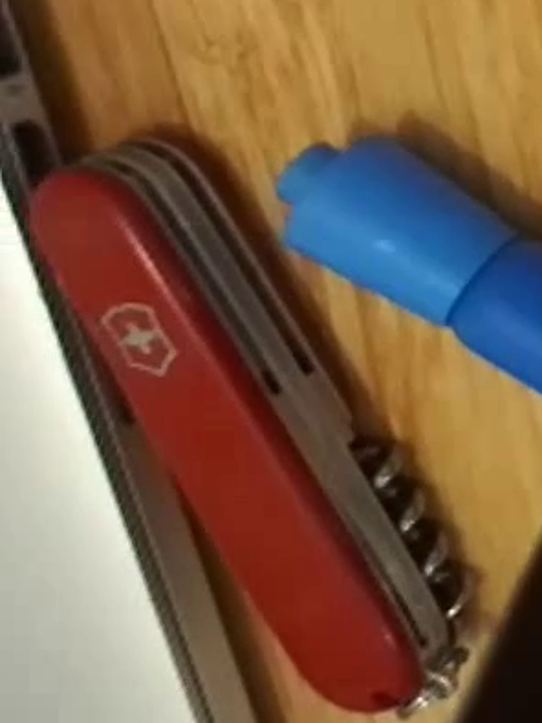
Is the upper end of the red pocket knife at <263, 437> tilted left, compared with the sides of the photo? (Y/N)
Y

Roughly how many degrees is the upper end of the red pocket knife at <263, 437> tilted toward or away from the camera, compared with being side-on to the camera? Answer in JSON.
{"direction": "toward", "degrees": 9}

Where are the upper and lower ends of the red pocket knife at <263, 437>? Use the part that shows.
<99, 154> and <422, 711>

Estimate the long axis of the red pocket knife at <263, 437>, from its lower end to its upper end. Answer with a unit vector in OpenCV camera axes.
x=-0.46, y=-0.88, z=-0.11

